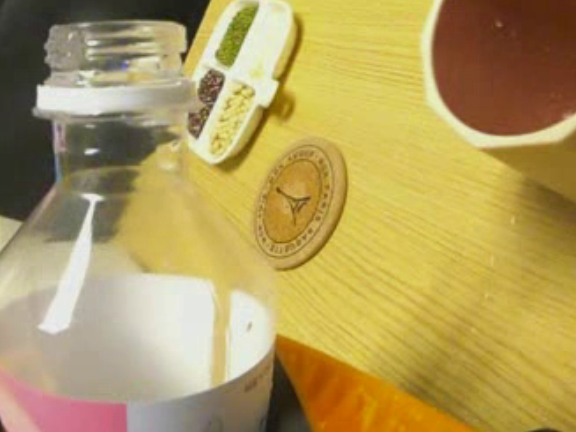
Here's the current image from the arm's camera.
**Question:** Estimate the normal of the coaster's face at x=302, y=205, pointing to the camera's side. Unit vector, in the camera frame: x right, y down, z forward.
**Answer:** (-0.77, -0.29, -0.58)

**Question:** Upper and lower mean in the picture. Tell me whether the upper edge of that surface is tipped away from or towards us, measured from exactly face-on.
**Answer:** away

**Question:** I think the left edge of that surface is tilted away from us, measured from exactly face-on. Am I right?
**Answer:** yes

